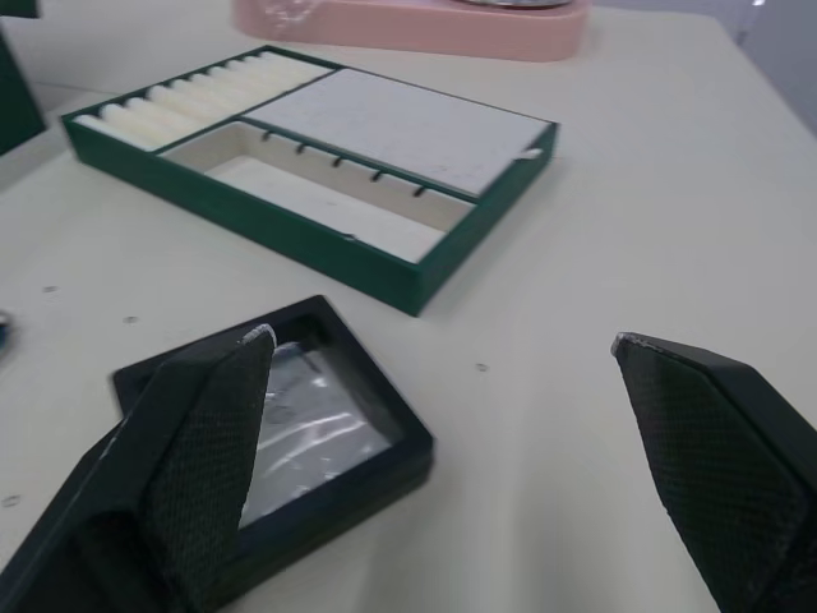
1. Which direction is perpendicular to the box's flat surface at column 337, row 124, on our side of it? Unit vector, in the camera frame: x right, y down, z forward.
x=0.03, y=-0.71, z=-0.71
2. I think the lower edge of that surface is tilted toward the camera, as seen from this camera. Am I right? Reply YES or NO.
YES
